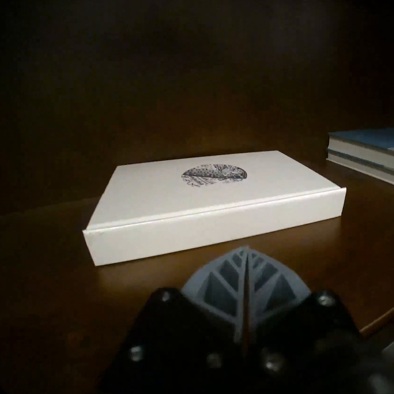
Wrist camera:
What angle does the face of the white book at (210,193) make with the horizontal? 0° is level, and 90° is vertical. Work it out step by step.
Normal (right, down, forward): (-0.10, -0.91, -0.41)
Up: (-0.10, -0.90, -0.42)
Result: 1°
